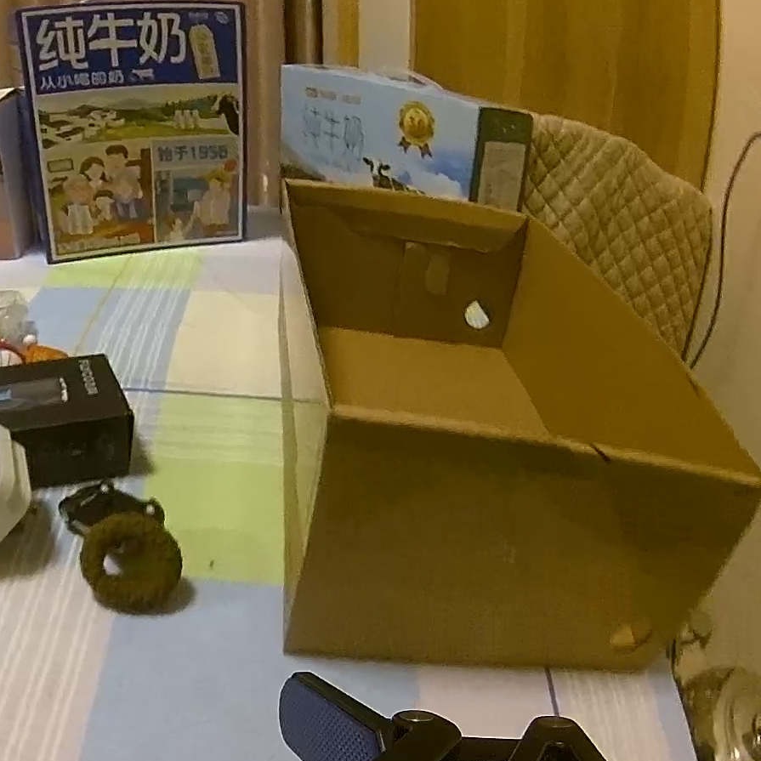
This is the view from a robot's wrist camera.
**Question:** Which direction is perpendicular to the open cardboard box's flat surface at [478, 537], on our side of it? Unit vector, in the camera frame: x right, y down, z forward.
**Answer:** [0.14, 0.50, -0.85]

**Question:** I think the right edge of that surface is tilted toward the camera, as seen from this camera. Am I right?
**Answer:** No.

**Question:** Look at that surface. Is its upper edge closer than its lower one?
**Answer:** Yes.

